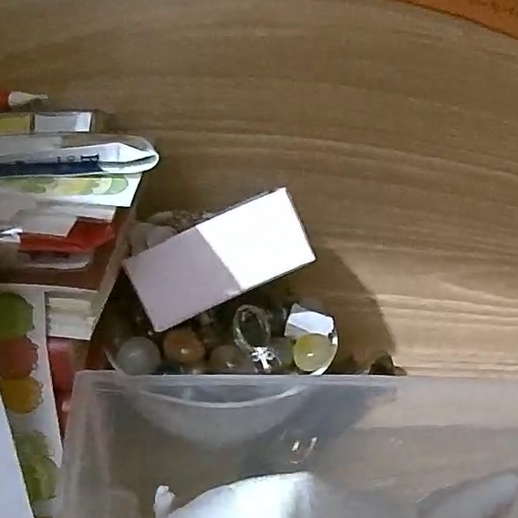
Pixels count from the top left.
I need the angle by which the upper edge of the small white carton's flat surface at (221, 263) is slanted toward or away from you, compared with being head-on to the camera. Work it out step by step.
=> Normal (right, down, forward): (0.07, 0.15, -0.99)
Result: 9° toward me.
